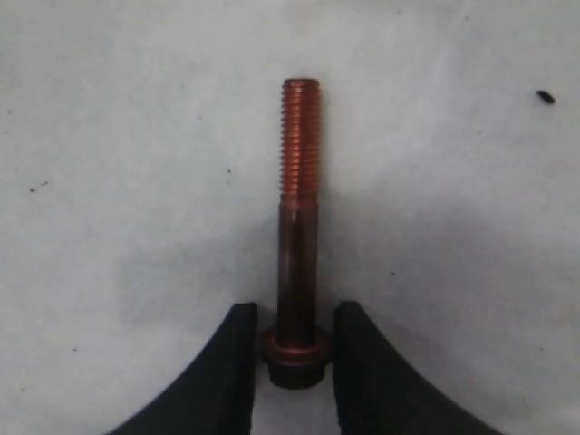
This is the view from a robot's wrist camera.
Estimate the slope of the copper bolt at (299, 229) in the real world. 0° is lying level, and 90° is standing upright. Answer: 4°
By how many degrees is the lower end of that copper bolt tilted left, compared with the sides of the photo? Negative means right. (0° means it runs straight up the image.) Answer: 2
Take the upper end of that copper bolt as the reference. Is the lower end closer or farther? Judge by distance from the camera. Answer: farther
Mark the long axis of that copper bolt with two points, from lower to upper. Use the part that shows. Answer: (294, 389) and (304, 79)
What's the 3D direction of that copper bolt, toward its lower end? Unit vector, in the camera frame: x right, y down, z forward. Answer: x=-0.03, y=0.98, z=0.22
